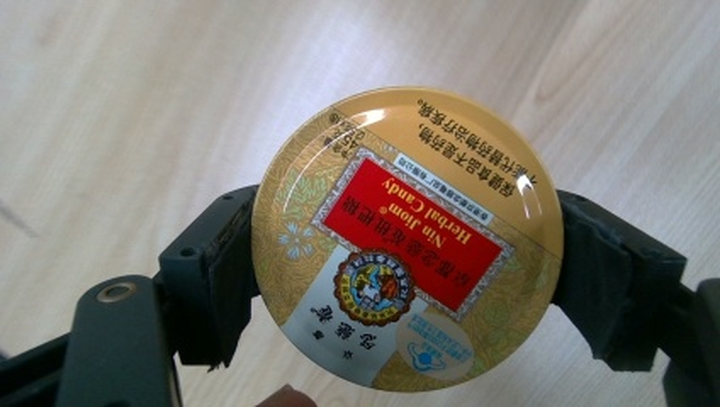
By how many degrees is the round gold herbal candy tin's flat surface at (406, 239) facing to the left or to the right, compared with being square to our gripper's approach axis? 5 degrees left
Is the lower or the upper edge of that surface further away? Lower
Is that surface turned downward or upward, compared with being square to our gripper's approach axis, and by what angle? 10 degrees up
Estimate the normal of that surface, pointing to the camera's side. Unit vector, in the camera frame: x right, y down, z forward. [-0.08, 0.12, -0.99]
